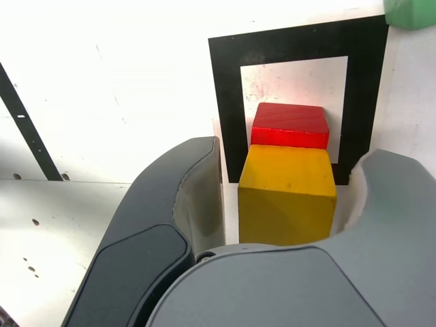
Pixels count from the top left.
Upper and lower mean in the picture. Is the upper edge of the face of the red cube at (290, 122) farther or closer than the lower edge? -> farther
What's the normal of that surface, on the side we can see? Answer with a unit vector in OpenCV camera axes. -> [-0.02, -0.84, -0.54]
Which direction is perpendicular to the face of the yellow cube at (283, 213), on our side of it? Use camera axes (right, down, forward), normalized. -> [-0.25, 0.45, -0.86]
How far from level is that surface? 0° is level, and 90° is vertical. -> 4 degrees
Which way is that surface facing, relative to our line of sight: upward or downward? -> down
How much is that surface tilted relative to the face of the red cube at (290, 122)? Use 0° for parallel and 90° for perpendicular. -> 85 degrees
